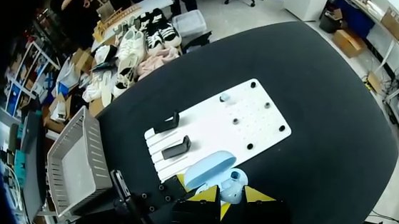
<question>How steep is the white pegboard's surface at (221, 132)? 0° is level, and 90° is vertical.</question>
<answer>0 deg</answer>
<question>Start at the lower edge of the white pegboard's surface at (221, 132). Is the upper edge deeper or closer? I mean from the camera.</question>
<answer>deeper</answer>
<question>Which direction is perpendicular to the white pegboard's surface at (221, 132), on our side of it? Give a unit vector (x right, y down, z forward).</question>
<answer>x=-0.20, y=-0.40, z=-0.90</answer>
